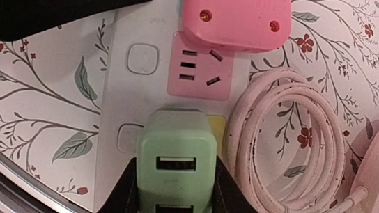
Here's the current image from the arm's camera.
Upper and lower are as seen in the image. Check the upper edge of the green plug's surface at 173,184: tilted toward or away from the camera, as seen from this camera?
toward the camera

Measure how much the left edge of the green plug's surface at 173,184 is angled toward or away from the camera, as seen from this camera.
0 deg

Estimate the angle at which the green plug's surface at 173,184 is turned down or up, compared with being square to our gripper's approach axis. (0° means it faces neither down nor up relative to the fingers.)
up by 31 deg

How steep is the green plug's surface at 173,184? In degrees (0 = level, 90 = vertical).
7 deg

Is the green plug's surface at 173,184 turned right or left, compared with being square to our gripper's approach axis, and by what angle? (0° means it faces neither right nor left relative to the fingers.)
0 deg

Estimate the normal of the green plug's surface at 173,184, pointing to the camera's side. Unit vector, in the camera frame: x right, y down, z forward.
x=0.06, y=0.15, z=-0.99

